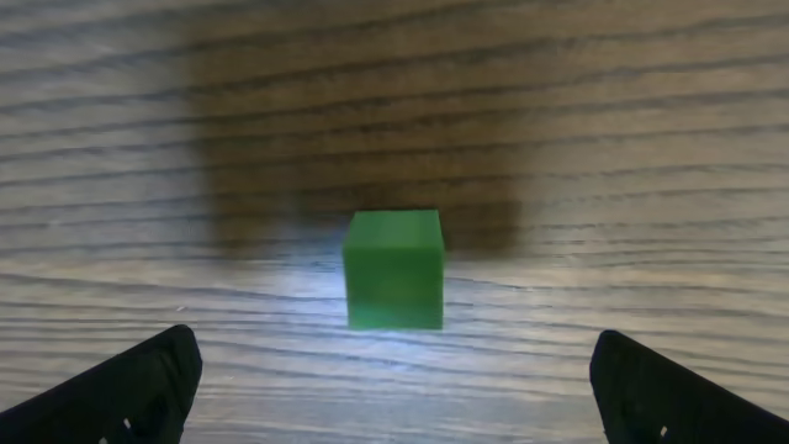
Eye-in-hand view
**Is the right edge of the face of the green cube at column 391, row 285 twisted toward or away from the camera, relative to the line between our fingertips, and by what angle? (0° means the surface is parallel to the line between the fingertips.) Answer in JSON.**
{"direction": "toward", "degrees": 1}

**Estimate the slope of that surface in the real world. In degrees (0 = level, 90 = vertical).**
2 degrees

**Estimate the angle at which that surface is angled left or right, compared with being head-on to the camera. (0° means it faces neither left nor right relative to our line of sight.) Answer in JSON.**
{"direction": "left", "degrees": 2}

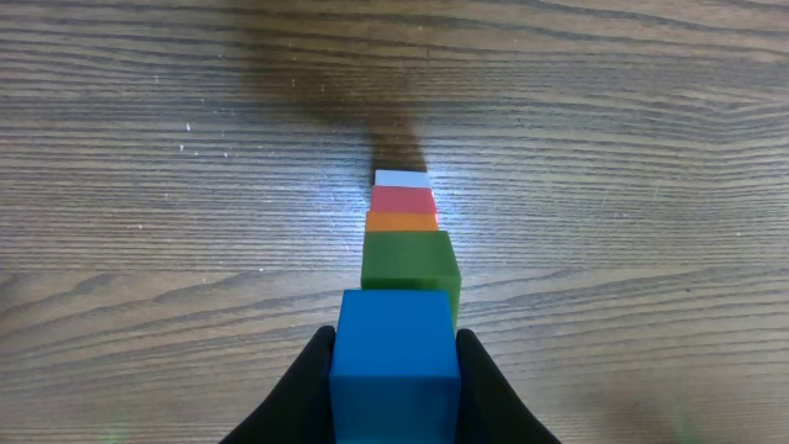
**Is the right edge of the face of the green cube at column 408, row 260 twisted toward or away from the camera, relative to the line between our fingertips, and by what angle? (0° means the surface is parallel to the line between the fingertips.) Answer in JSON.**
{"direction": "toward", "degrees": 3}

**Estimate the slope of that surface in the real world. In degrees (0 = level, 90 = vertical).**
87 degrees

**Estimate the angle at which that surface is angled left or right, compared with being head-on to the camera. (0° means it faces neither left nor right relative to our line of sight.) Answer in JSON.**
{"direction": "left", "degrees": 1}

